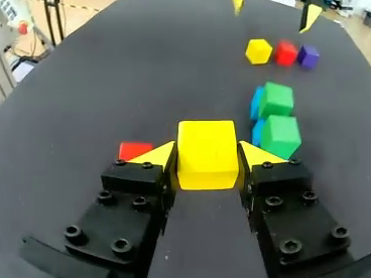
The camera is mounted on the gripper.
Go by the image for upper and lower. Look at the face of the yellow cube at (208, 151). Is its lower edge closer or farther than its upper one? Closer.
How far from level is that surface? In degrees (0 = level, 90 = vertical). 9°.
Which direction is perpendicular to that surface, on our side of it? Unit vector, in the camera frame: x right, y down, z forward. x=-0.08, y=-0.50, z=-0.87
